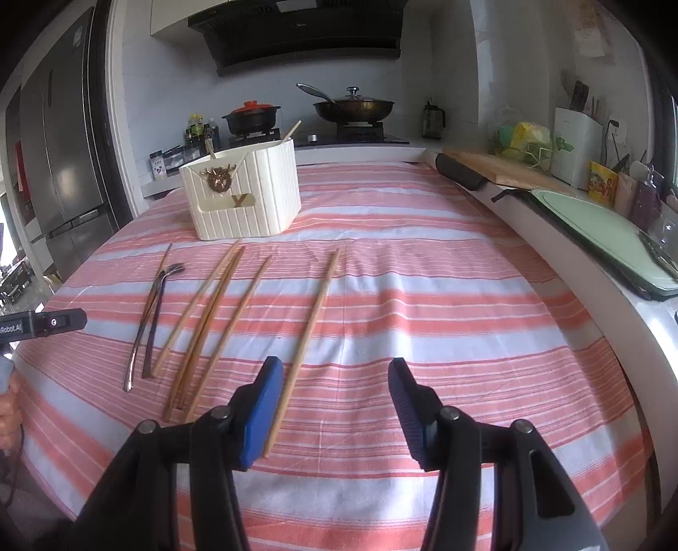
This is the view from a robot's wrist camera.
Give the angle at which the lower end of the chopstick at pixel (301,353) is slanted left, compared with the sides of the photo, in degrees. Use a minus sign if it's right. 19
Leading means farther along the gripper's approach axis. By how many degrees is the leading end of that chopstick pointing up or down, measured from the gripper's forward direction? 26 degrees up
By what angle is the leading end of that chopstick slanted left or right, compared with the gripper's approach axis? 12 degrees right
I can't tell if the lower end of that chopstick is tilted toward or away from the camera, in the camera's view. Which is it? toward
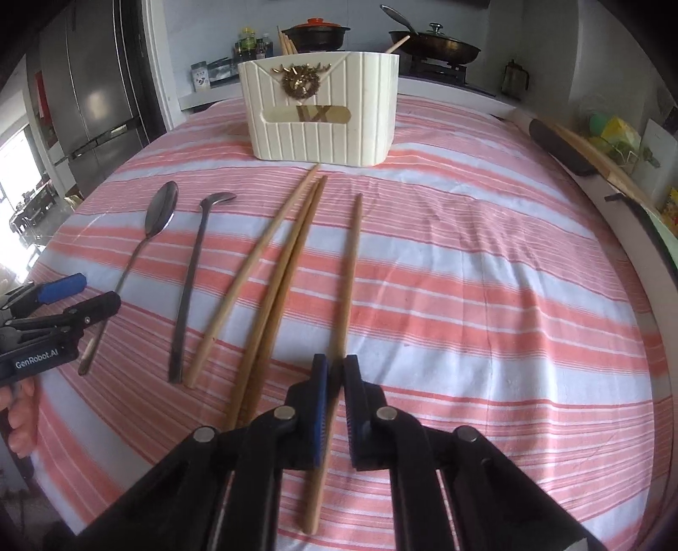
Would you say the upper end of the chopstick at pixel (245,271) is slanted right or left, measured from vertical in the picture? right
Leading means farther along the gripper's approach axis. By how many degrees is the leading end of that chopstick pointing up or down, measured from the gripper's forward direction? 40 degrees up
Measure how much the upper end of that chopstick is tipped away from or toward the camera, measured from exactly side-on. 38 degrees away
